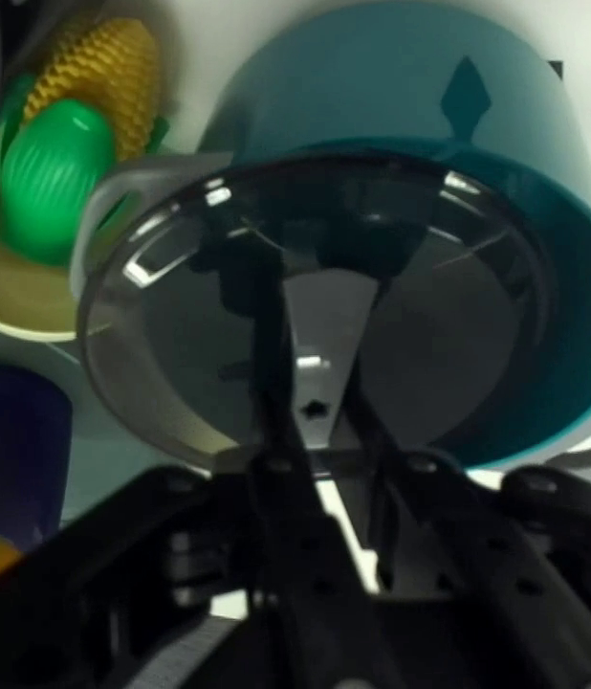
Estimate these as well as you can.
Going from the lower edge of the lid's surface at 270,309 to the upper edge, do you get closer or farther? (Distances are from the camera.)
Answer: Closer
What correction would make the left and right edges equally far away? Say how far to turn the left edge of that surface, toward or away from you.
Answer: Turn it away from me by 4°
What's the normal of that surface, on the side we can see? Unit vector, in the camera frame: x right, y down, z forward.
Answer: (0.08, 0.65, -0.76)
